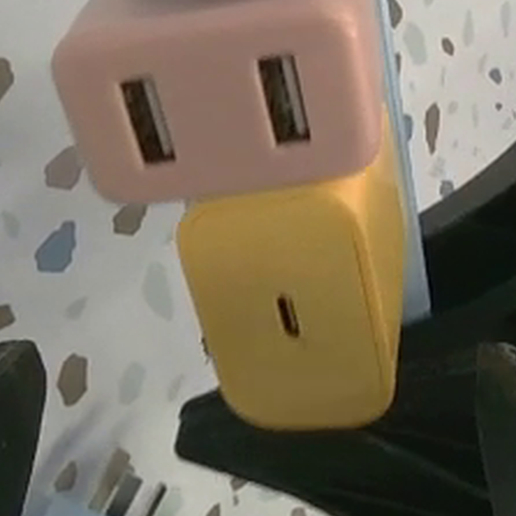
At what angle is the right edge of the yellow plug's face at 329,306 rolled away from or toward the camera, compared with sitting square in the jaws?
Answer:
toward the camera by 4°
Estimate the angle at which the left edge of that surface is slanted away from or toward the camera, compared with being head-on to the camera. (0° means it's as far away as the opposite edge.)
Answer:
away from the camera by 4°
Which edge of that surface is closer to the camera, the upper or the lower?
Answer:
the upper edge
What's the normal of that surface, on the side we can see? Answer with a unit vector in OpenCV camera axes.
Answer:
[-0.11, 0.60, -0.79]
